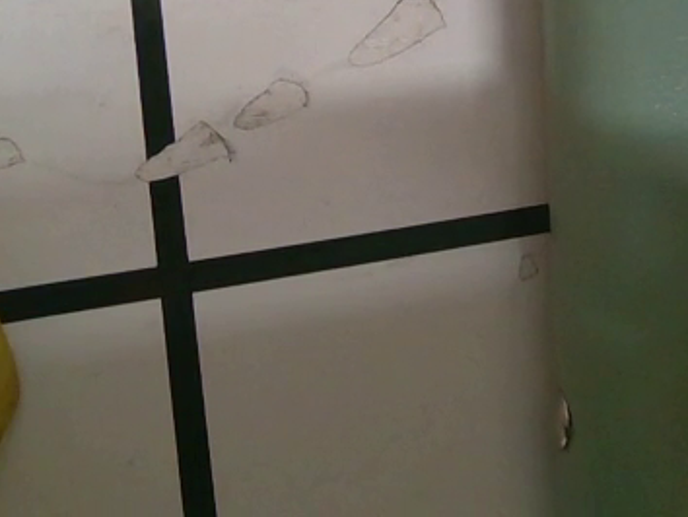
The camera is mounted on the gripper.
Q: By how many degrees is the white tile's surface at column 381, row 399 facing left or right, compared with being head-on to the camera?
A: 13 deg right
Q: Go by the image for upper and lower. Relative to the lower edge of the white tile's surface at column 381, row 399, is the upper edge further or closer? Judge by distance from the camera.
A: closer
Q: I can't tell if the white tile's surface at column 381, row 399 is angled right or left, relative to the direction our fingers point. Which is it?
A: right
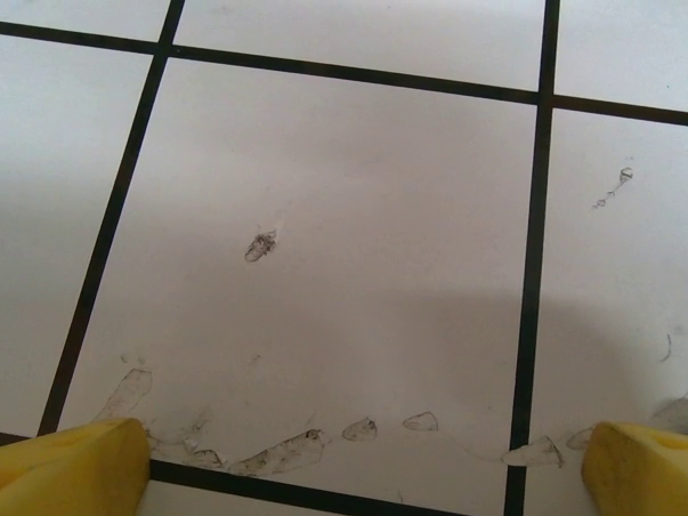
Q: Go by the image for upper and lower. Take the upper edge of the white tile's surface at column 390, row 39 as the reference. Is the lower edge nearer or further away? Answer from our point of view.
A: nearer
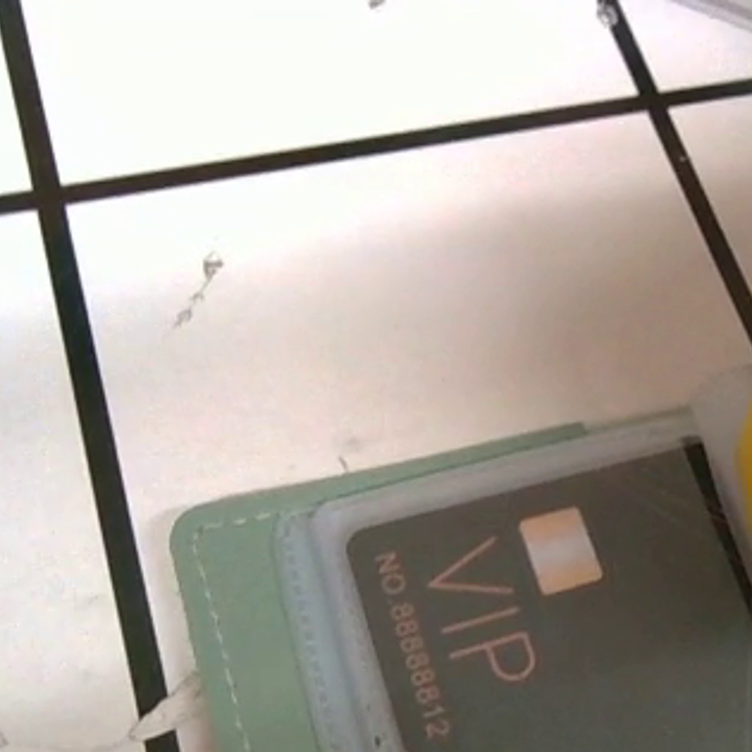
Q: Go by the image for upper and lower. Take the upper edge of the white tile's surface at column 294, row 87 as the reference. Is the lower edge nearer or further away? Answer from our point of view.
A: nearer
